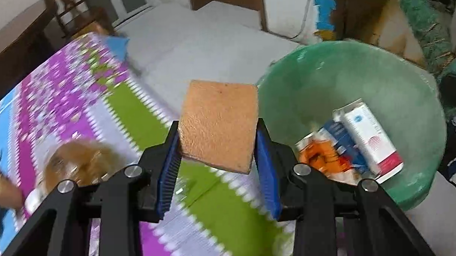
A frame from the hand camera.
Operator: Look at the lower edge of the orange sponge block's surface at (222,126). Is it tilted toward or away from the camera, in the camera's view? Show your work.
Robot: Normal (right, down, forward): (-0.01, -0.42, -0.91)
Result: Toward.
